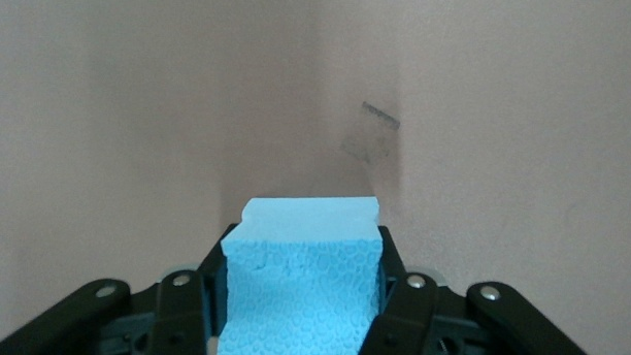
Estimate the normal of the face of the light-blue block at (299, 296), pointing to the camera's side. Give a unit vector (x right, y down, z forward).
(-0.05, 0.06, -1.00)
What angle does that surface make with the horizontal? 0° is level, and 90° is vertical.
7°
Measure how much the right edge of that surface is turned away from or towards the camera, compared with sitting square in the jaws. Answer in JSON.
{"direction": "none", "degrees": 0}
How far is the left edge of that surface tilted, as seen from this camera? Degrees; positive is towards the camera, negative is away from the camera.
-5
